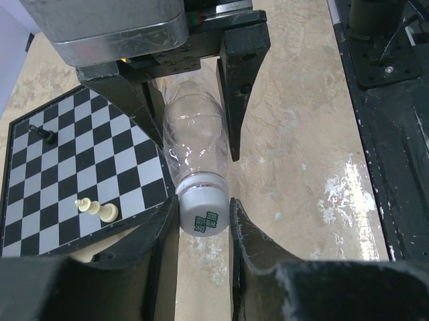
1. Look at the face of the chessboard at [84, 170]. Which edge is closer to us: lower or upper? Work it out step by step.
Normal (right, down, forward): (-0.32, -0.39, -0.86)
Result: Lower.
